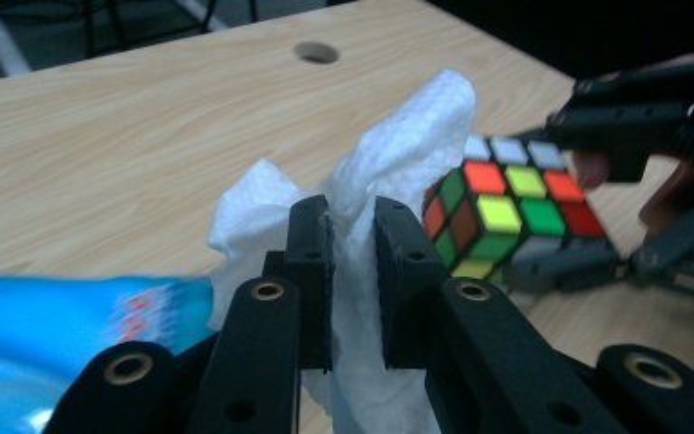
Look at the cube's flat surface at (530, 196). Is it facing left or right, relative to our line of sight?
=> Right
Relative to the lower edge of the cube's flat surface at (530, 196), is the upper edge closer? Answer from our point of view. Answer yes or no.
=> No
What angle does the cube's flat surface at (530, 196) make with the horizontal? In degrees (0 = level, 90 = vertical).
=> 2 degrees
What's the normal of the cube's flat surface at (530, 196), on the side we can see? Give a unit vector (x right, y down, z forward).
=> [0.21, -0.61, -0.76]
